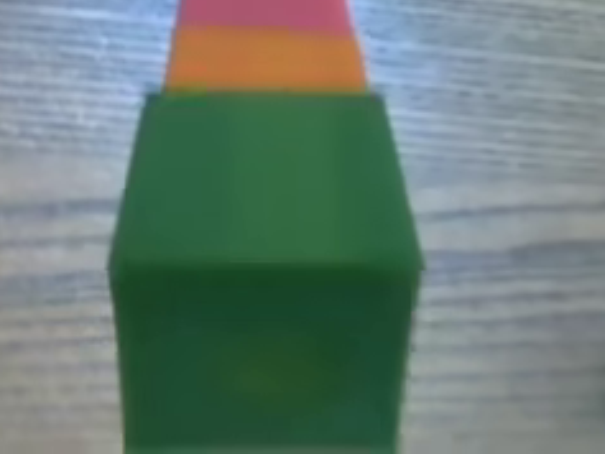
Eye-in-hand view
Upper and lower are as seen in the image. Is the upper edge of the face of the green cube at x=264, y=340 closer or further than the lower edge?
Closer.
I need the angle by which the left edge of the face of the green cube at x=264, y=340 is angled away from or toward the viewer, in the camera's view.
1 degree toward the viewer.
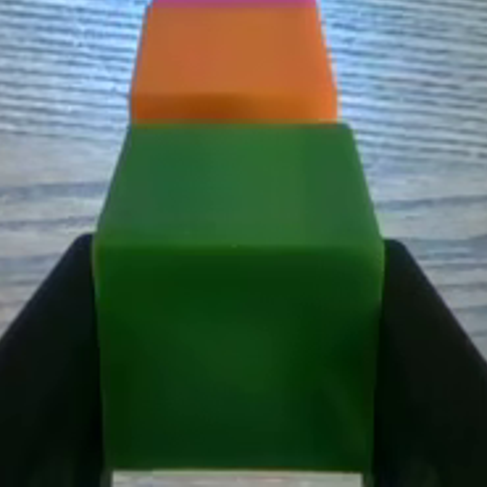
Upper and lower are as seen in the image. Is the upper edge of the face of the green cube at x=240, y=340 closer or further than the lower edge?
Closer.
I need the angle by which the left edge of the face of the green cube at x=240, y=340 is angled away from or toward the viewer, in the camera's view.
0 degrees.
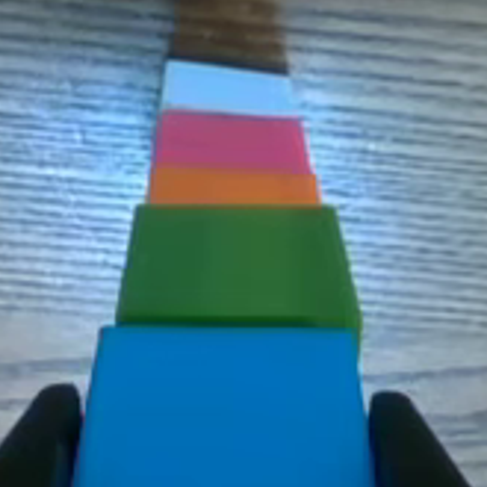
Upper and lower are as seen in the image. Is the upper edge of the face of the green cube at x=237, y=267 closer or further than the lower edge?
Further.
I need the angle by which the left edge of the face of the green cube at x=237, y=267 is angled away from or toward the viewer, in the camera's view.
0 degrees.
